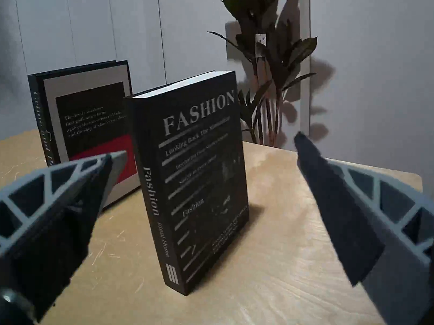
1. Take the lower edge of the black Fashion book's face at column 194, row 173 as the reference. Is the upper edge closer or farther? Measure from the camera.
closer
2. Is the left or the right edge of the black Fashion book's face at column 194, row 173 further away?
right
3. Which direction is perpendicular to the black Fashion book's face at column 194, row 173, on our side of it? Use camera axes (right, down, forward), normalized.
[0.83, 0.16, -0.54]
